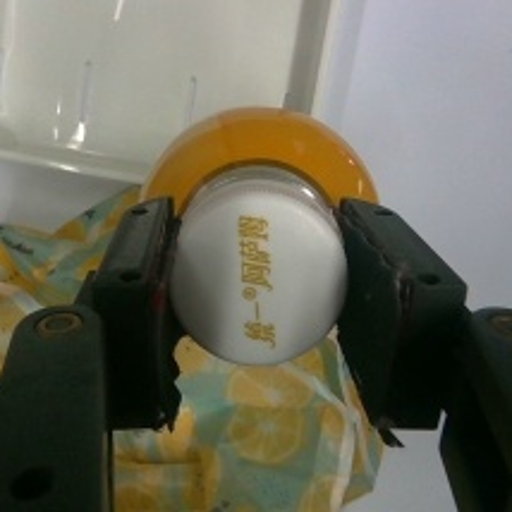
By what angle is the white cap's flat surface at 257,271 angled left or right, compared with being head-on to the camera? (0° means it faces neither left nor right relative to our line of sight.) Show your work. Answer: Normal (right, down, forward): (0.02, 0.26, -0.97)
Result: 1 deg right
